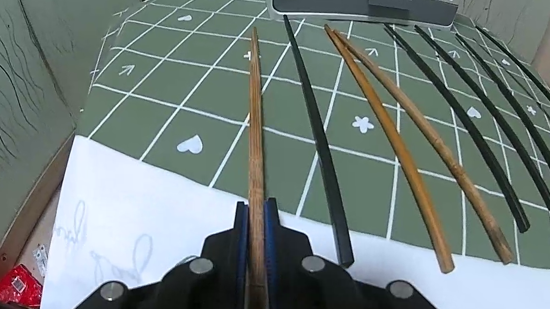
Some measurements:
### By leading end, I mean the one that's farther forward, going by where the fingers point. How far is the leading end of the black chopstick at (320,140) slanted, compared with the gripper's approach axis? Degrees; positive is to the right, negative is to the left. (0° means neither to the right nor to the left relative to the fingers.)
-3

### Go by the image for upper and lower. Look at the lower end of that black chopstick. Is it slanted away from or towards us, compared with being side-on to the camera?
Towards.

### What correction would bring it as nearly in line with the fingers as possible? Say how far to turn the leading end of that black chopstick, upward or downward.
Turn it 35 degrees down.

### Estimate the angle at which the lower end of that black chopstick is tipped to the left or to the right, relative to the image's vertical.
14 degrees right.

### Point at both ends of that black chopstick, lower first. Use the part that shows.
(347,266) and (284,15)

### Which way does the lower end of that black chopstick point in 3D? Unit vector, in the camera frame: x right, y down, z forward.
(0.09, 0.79, -0.60)

